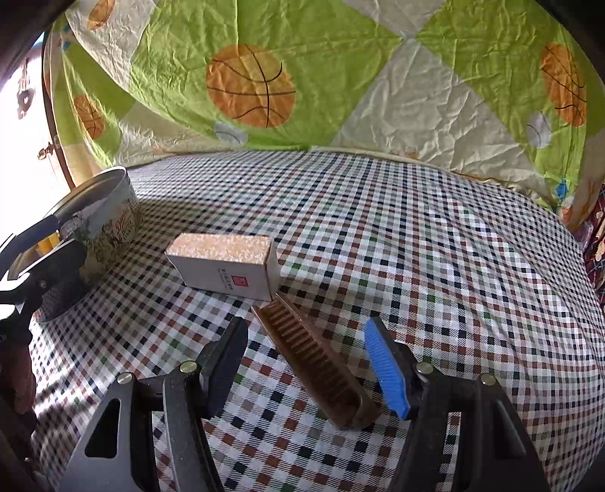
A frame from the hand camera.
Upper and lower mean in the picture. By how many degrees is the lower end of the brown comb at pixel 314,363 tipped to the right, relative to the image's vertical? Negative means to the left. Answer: 37
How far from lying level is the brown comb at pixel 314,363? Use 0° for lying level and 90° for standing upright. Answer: 0 deg
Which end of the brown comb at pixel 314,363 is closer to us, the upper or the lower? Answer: Lower
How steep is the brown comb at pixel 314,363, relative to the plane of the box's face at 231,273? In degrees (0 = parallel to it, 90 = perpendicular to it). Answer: 47 deg
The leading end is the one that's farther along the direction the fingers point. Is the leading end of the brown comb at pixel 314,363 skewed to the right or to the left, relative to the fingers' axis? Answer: Left
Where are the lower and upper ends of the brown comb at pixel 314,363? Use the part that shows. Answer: 366,427 and 266,296
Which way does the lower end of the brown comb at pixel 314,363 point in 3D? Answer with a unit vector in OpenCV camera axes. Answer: [0.54, 0.55, -0.64]
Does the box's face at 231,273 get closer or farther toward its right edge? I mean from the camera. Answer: Closer
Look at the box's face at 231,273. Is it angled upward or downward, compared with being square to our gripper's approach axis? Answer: Down
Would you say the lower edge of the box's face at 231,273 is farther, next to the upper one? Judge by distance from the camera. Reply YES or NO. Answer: YES
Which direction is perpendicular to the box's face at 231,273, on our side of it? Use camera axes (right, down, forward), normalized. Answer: [-0.16, 0.68, -0.72]
